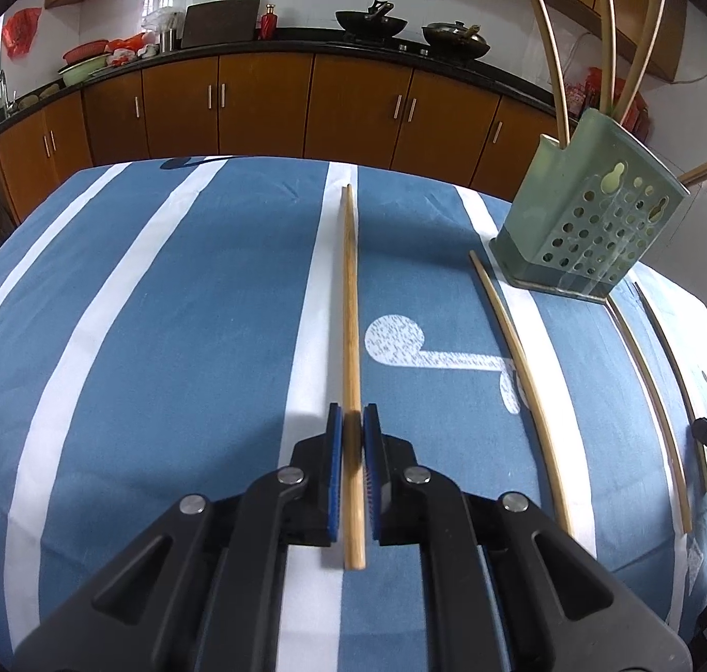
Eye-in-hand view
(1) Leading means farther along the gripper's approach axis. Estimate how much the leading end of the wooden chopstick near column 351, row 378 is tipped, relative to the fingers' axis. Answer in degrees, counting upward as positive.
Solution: 35
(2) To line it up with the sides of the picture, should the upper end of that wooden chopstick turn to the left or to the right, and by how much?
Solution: turn it right by 1 degree
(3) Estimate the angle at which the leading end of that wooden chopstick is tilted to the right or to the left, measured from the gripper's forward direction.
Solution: left by 1 degree
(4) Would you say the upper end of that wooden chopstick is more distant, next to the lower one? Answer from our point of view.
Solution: yes
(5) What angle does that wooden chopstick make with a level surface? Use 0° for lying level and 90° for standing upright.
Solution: 3 degrees
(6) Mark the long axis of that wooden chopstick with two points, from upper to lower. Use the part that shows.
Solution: column 348, row 183 and column 355, row 570
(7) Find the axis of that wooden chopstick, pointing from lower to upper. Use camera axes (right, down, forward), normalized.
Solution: x=-0.02, y=-0.77, z=0.64
